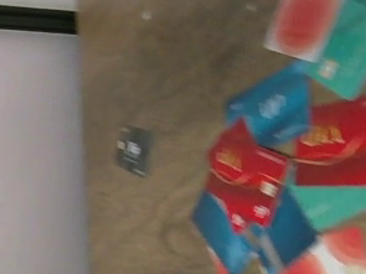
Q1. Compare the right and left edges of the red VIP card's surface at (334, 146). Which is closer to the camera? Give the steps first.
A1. Normal (right, down, forward): x=-0.85, y=-0.07, z=-0.52
Result: right

